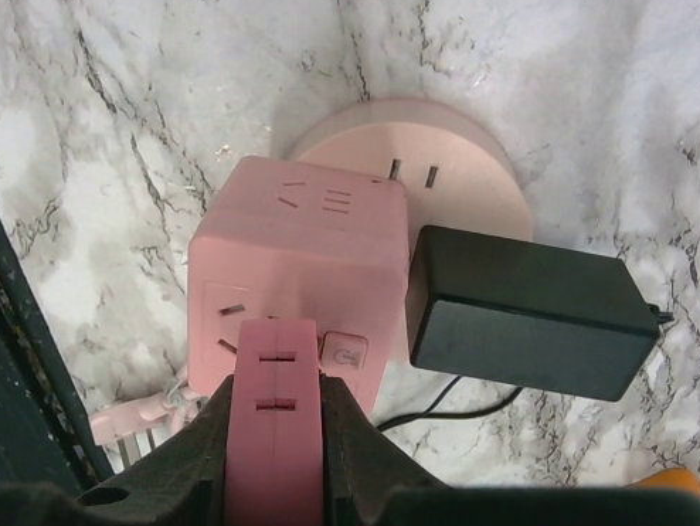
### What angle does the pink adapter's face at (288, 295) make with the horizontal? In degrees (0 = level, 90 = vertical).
0 degrees

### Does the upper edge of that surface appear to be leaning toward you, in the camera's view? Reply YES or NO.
YES

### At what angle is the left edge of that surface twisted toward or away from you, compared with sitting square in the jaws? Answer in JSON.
{"direction": "away", "degrees": 7}

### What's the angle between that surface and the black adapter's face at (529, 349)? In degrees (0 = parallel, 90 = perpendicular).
0 degrees

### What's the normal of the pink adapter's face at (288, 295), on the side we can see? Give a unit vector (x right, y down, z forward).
(-0.07, 0.49, -0.87)

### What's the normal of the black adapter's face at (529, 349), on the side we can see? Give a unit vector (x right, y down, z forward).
(-0.07, 0.50, -0.86)

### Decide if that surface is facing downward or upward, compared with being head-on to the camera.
down

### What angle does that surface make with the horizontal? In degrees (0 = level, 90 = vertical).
0 degrees

